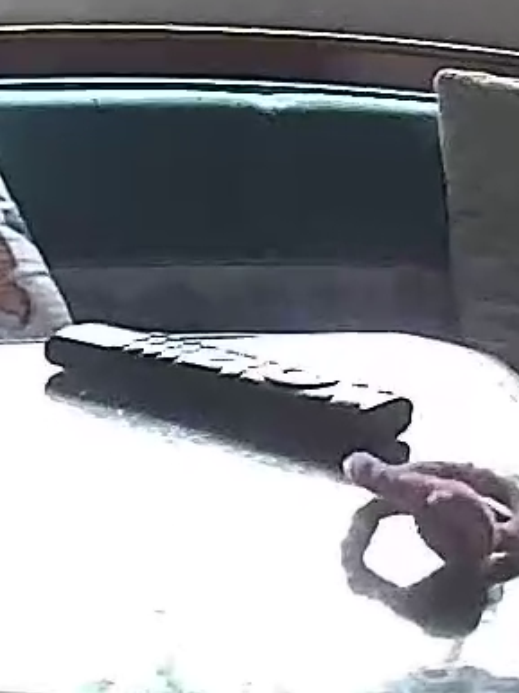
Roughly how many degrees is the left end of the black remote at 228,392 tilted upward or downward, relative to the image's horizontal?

15° up

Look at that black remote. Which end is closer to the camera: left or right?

right

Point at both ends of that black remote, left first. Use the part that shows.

45,347 and 409,443

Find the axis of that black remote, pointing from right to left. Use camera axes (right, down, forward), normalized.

(-0.81, -0.19, 0.56)

